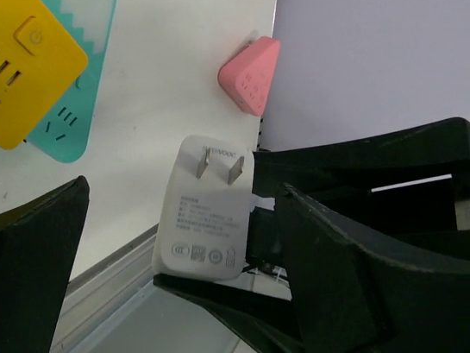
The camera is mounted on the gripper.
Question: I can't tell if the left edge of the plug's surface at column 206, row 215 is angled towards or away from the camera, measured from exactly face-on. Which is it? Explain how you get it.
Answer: Normal (right, down, forward): (0.32, -0.27, -0.91)
Result: towards

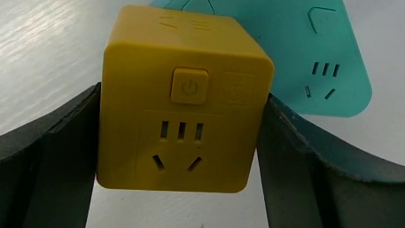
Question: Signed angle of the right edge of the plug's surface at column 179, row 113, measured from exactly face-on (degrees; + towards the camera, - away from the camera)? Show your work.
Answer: Normal (right, down, forward): (0.09, 0.42, -0.90)
Result: -2

